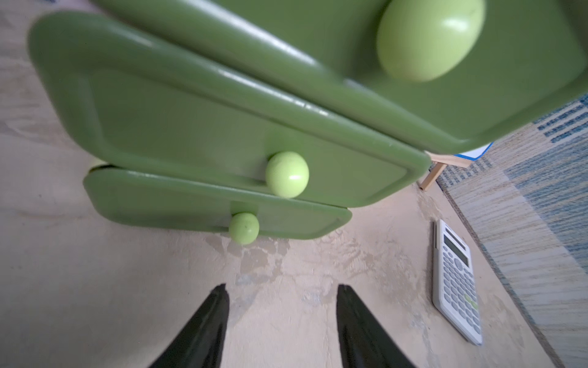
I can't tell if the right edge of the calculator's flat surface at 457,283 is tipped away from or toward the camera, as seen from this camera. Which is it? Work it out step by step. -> Normal (right, down, forward): (0.50, -0.49, -0.71)
Result: Away from the camera
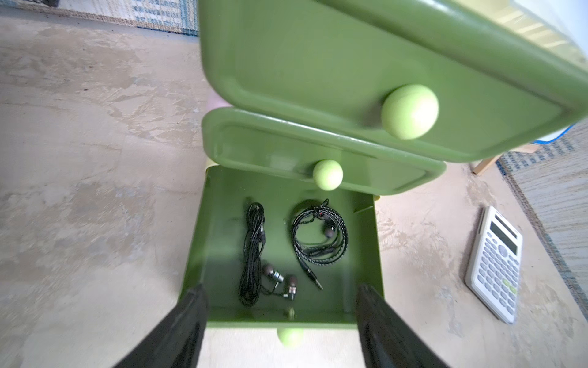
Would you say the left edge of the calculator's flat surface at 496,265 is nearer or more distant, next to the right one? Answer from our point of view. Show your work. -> Normal (right, down, forward): (0.34, -0.38, -0.86)
Result: Nearer
